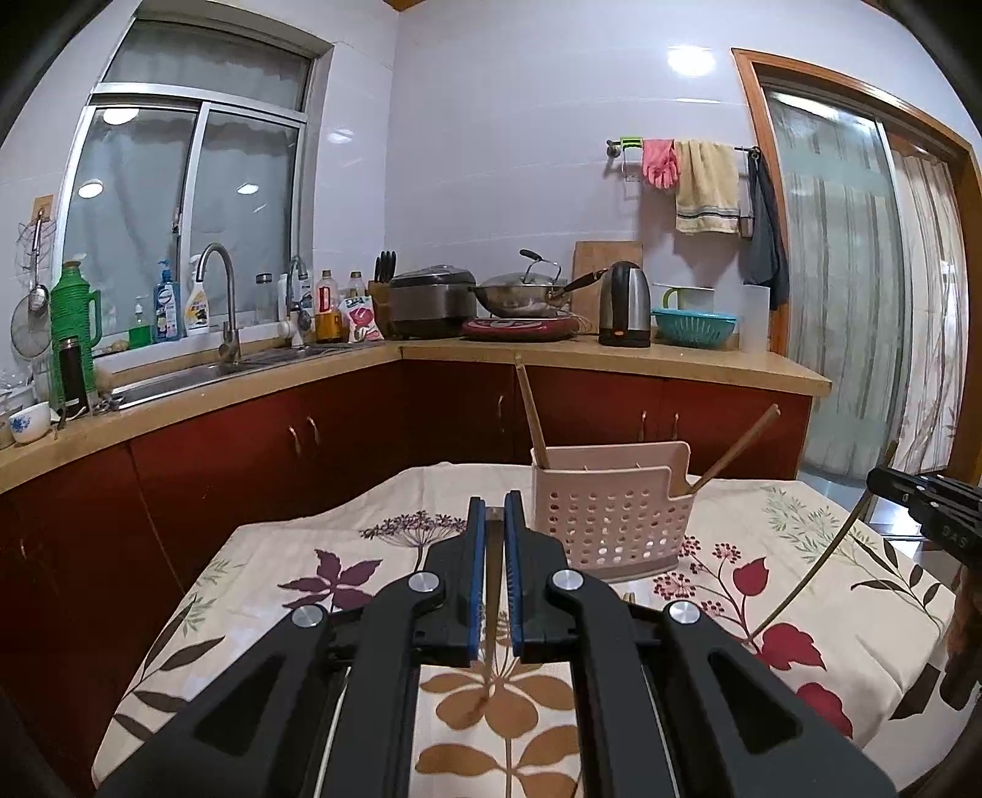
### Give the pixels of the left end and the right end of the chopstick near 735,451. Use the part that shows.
688,493 and 778,406

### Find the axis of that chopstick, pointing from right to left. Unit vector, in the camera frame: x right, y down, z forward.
x=-0.41, y=0.70, z=0.58

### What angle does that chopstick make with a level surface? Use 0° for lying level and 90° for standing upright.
55 degrees.

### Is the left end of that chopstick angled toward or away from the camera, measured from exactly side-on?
Away from the camera.

